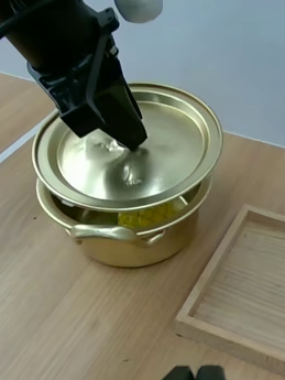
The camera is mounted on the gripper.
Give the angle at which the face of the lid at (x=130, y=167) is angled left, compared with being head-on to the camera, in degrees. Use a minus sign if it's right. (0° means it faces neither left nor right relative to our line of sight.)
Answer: 8
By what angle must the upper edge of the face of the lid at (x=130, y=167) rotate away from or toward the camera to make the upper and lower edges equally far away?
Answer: turn it 46 deg toward the camera
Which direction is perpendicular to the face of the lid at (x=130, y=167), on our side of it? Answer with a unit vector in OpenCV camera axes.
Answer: x=-0.08, y=-0.68, z=-0.73
